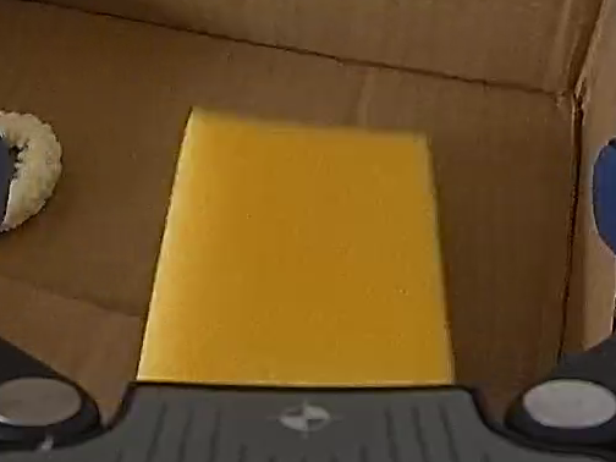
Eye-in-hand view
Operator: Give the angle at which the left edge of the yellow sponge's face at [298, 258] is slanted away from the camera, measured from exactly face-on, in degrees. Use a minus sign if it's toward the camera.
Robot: 1
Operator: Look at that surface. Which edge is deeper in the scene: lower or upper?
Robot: upper
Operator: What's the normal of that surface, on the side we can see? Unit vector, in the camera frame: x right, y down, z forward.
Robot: (-0.01, -0.55, -0.83)
